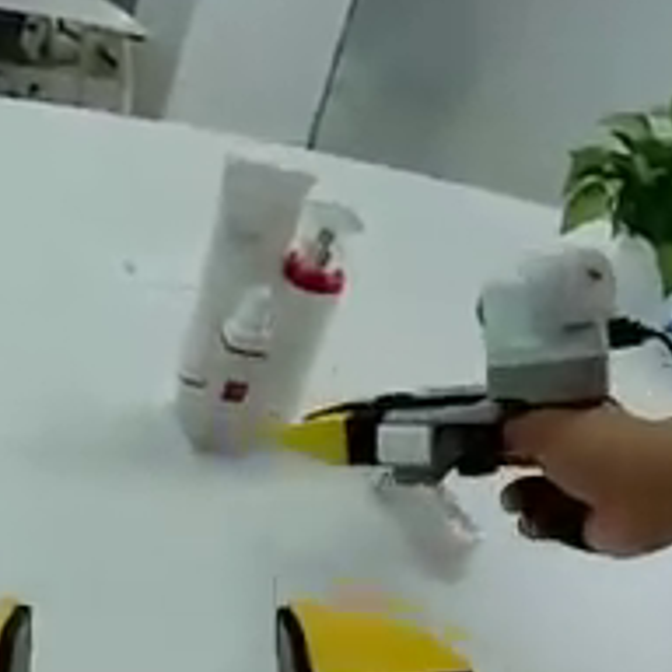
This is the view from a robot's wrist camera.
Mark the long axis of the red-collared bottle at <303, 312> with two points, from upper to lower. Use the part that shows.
<330, 202> and <272, 422>
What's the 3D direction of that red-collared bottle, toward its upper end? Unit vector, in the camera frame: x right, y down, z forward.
x=0.26, y=-0.96, z=-0.07
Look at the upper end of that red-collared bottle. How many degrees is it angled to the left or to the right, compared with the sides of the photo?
Right by 15 deg.
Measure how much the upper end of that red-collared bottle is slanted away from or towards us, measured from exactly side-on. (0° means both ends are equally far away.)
Towards by 3 deg.
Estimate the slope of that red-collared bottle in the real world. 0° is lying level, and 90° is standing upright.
68 deg.
